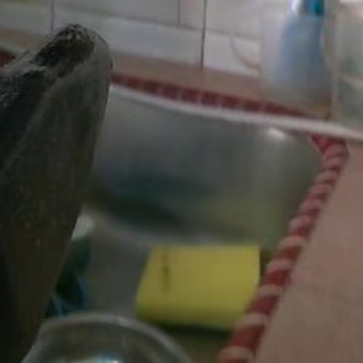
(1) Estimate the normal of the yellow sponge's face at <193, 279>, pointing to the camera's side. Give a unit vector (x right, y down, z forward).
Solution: [-0.14, -0.79, -0.60]
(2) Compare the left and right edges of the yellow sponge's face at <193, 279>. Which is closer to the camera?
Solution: Right.
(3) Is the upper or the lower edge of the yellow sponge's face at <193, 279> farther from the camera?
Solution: Upper.
